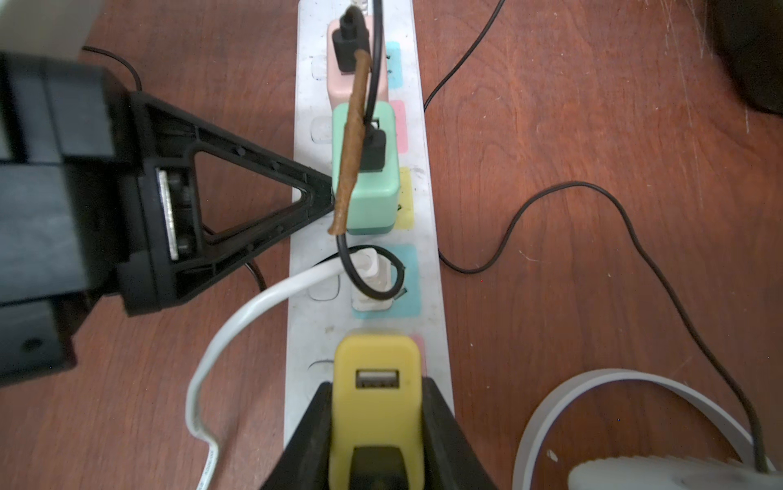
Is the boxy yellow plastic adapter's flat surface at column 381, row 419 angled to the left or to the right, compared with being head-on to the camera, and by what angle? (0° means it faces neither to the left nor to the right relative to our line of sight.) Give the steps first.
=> Normal (right, down, forward): [0.06, -0.19, -0.98]
Result: right by 1 degree
